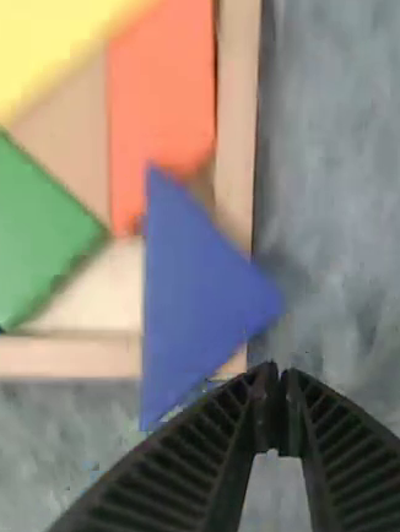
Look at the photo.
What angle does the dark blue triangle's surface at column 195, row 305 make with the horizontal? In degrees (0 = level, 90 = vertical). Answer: 6 degrees
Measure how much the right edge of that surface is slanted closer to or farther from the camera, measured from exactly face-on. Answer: 3 degrees farther from the camera
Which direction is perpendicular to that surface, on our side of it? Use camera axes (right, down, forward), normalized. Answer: (0.07, 0.06, -1.00)
